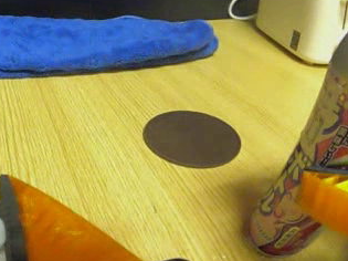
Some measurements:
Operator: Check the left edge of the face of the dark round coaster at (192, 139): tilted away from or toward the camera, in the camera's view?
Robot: toward the camera
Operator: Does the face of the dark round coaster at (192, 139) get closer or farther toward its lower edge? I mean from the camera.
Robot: closer
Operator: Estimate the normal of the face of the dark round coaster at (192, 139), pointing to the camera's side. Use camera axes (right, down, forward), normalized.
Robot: (0.19, -0.79, -0.58)
